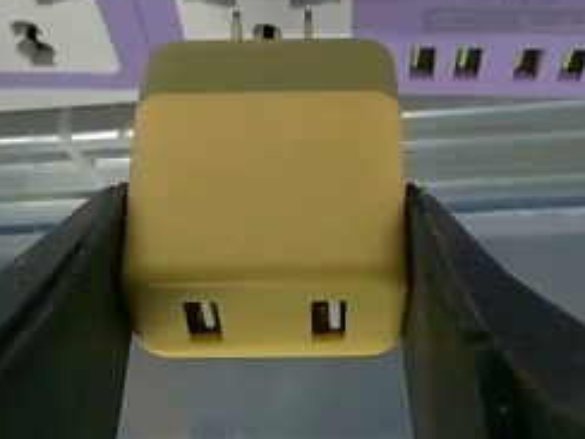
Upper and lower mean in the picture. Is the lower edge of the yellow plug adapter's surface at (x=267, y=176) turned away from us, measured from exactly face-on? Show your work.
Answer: Normal (right, down, forward): x=-0.02, y=-0.38, z=-0.92
Result: nope
